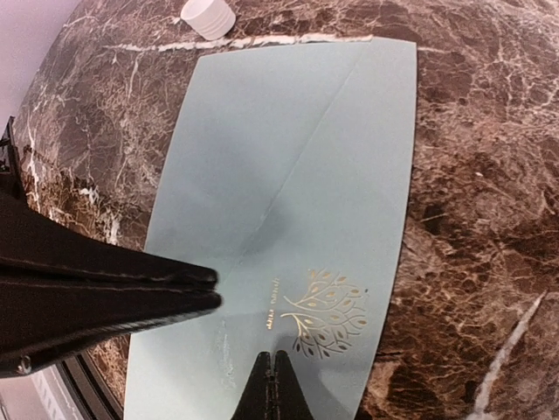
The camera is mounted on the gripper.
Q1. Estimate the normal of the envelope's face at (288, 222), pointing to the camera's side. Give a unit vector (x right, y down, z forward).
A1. (-0.42, -0.20, -0.89)

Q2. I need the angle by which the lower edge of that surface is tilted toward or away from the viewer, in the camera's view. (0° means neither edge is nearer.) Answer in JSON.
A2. {"direction": "toward", "degrees": 10}

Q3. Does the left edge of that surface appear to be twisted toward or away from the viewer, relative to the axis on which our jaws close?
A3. Away

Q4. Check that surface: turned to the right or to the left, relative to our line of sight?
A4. Left

